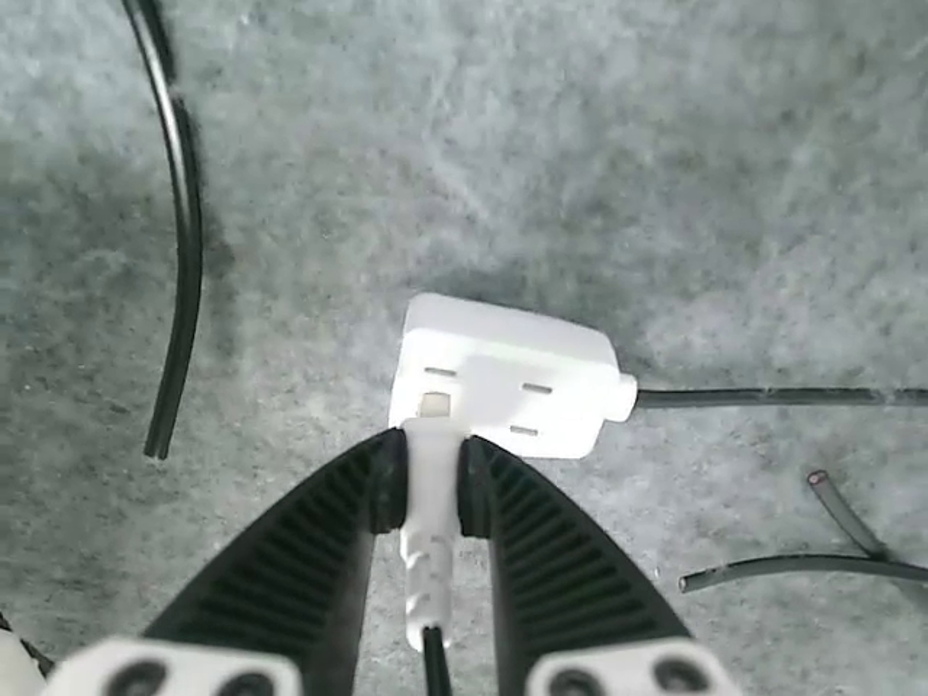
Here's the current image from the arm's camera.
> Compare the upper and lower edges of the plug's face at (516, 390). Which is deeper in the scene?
lower
